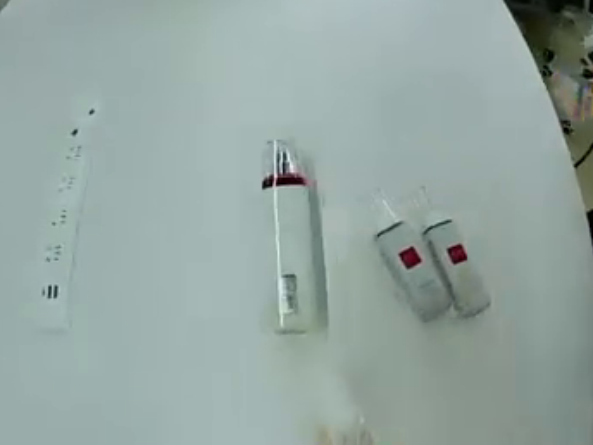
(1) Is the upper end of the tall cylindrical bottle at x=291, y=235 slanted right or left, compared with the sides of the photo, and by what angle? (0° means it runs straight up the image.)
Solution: 5° left.
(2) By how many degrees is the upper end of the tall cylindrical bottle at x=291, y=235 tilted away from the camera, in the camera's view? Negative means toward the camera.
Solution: 21
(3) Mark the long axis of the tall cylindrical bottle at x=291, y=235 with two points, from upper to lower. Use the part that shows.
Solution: x=284, y=139 and x=301, y=332
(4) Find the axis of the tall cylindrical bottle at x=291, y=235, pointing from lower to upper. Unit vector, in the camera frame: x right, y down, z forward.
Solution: [-0.09, -0.92, 0.37]
